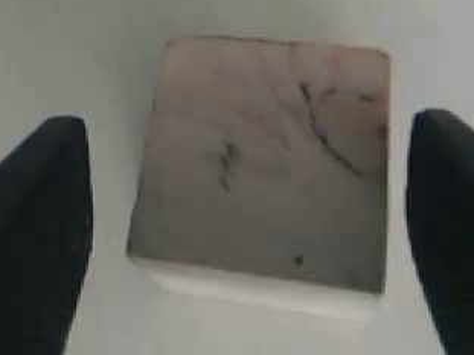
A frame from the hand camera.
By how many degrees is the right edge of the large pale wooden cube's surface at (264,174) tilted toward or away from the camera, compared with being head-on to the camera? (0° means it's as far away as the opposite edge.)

4° toward

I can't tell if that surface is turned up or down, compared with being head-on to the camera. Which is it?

up

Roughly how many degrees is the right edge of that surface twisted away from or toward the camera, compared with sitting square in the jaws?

7° toward

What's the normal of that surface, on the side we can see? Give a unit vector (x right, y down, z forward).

(-0.10, -0.27, -0.96)

